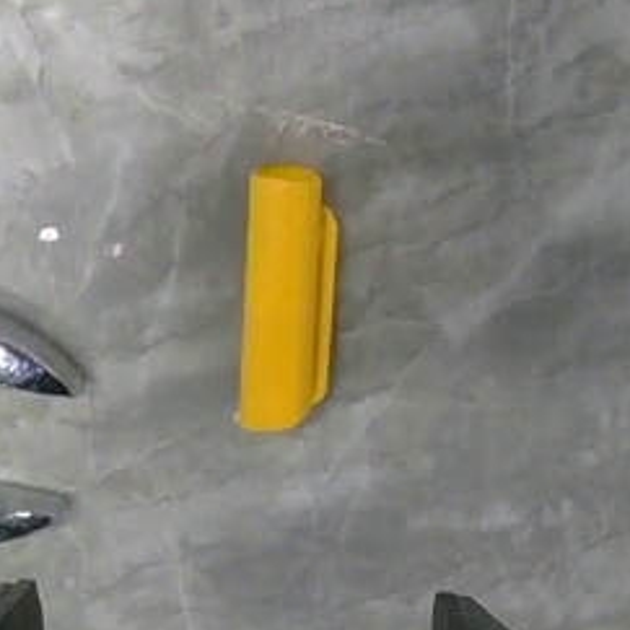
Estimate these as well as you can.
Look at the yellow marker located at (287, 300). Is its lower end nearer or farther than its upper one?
farther
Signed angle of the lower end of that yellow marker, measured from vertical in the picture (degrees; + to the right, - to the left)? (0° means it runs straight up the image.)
-2
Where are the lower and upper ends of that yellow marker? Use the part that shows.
(283, 430) and (291, 166)
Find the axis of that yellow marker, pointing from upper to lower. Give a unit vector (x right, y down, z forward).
(-0.04, 0.95, 0.31)
